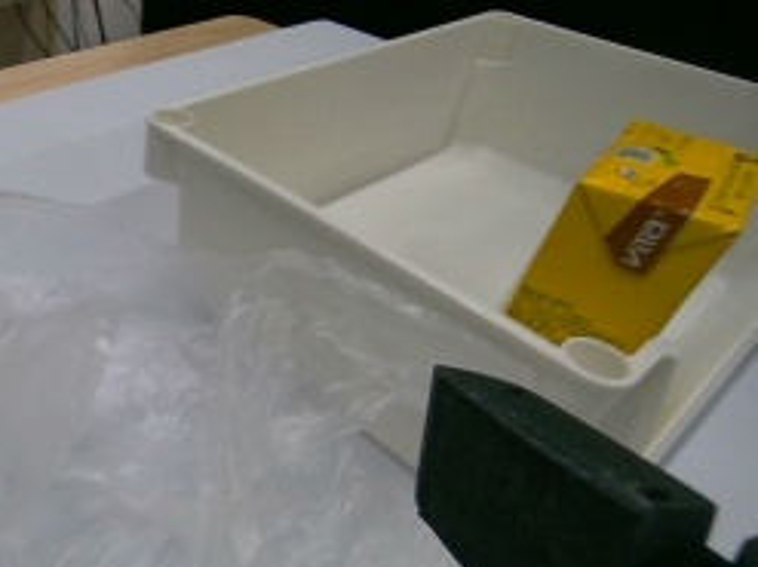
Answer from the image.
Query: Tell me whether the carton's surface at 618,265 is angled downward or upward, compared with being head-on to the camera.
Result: downward
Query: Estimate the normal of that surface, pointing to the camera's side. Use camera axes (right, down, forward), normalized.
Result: [-0.41, 0.42, -0.81]
